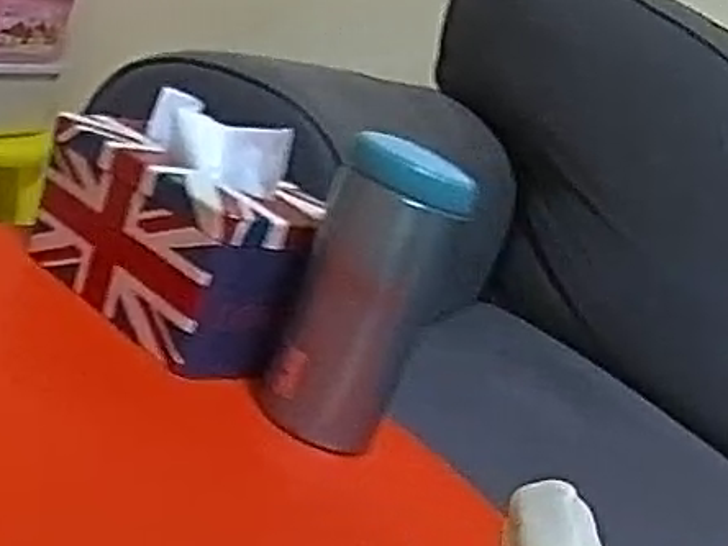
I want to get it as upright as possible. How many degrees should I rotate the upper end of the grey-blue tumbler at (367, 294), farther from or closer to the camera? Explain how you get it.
Ends: upper (424, 147); lower (306, 441)
Axis, lower to upper (right, down, forward): x=0.38, y=-0.89, z=-0.24
Up: x=0.38, y=-0.89, z=-0.25
Result: 0 deg.

